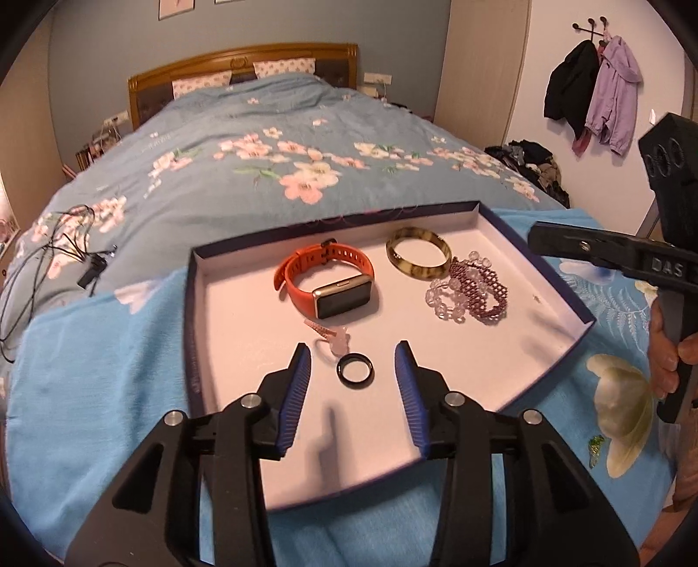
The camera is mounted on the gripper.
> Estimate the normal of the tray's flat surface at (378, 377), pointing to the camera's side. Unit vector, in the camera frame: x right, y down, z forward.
(0.07, -0.67, -0.74)
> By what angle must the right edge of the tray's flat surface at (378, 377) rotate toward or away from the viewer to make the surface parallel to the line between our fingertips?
Turn it 4 degrees toward the viewer.
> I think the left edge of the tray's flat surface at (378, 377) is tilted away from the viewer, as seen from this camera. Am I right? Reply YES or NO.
NO
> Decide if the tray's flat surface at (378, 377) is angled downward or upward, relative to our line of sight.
Up.
